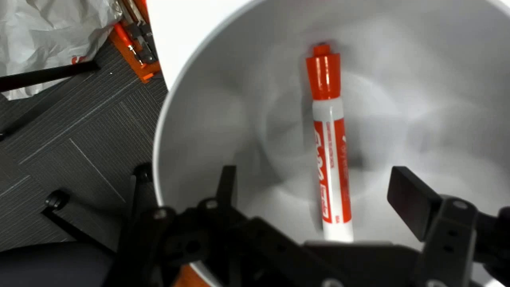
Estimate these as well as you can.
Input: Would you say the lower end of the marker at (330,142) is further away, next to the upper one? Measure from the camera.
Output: Yes.
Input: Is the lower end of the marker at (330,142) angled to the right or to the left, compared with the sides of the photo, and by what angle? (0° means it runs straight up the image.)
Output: Right by 5 deg.
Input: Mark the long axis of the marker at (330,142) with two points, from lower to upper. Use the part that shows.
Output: (339,242) and (321,44)
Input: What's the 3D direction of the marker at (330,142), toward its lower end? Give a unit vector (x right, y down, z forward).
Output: [0.18, 0.91, 0.37]
